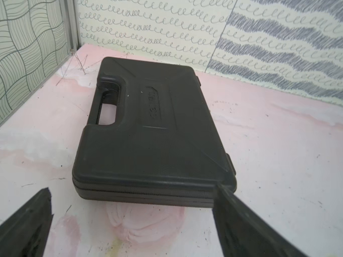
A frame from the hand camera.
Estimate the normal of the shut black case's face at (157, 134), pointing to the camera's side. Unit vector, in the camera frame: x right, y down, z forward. [0.27, -0.61, -0.74]
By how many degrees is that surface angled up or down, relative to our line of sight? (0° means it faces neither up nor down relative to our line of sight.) 37° up
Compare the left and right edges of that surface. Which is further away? right
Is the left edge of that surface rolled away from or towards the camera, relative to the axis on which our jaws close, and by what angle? 7° towards
